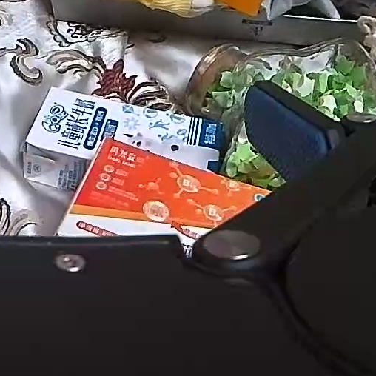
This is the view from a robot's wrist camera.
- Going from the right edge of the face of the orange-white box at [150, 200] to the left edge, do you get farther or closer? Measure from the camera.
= closer
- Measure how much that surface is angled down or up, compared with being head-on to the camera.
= 43° up
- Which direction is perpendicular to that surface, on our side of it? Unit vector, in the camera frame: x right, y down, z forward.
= (0.33, -0.68, -0.66)
